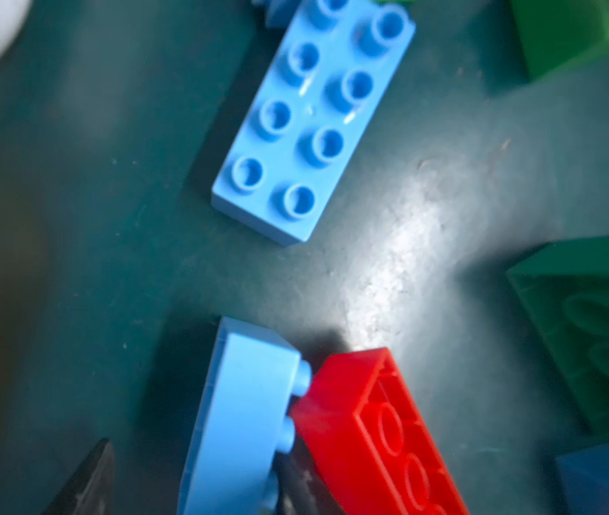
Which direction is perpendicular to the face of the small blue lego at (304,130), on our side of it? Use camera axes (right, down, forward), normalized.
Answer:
(0.26, -0.05, -0.96)
